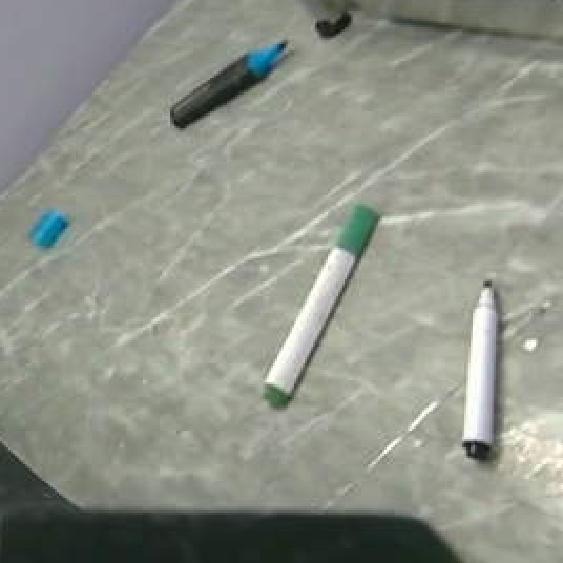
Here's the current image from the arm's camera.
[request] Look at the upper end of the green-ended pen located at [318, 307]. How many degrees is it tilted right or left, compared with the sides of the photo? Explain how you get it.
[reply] Ends: upper [368, 207]; lower [270, 403]
Result: right by 26 deg
